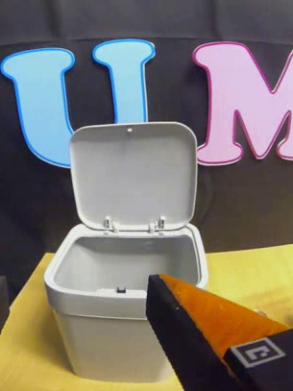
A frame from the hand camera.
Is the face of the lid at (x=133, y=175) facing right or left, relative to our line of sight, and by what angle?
0 degrees
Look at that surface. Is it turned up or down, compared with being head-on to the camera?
Down
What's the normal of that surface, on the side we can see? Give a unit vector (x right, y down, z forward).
(0.04, 0.48, -0.88)
